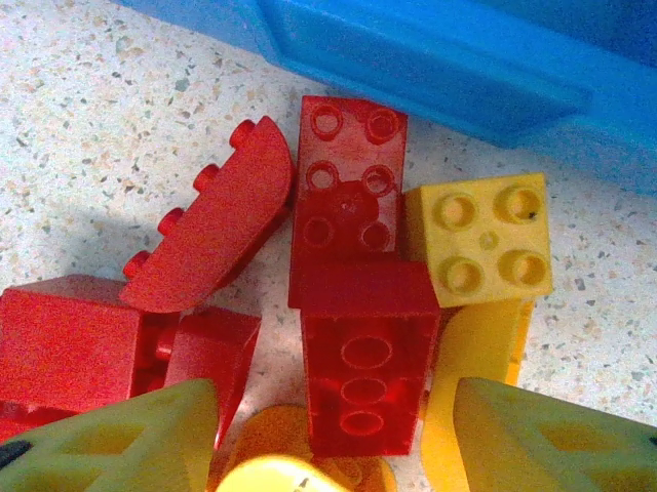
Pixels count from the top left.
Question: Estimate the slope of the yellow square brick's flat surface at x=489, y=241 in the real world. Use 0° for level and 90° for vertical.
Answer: 1 degree

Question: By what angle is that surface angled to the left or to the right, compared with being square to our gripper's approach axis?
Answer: 0 degrees

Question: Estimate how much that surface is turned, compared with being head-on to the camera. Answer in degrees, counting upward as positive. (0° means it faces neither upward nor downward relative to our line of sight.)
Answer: -3

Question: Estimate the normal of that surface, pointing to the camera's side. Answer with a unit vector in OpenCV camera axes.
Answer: [-0.01, 0.06, -1.00]

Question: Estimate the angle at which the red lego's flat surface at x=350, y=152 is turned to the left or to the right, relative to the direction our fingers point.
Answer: right by 3 degrees

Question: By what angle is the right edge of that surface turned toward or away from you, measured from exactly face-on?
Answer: away by 5 degrees

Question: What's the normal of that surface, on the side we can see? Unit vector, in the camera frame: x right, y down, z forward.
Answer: [0.04, 0.04, -1.00]

